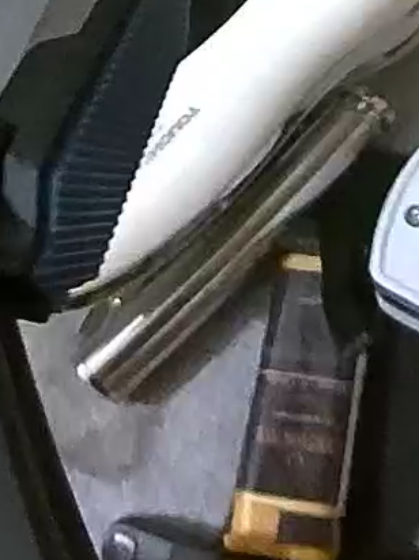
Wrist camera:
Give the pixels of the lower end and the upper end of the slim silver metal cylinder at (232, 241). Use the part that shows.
(86, 381) and (374, 93)

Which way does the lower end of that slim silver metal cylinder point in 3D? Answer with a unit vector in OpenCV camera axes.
(-0.69, 0.73, 0.00)

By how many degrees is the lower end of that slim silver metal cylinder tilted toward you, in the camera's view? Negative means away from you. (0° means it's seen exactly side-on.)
3

